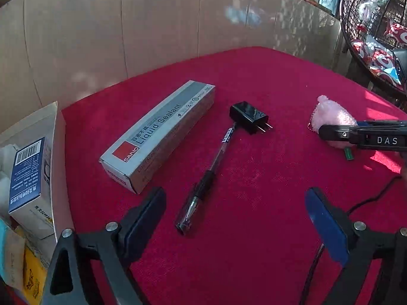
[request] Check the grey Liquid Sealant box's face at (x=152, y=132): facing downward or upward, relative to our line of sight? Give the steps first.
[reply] Normal (right, down, forward): (-0.01, -0.68, -0.73)
Result: up
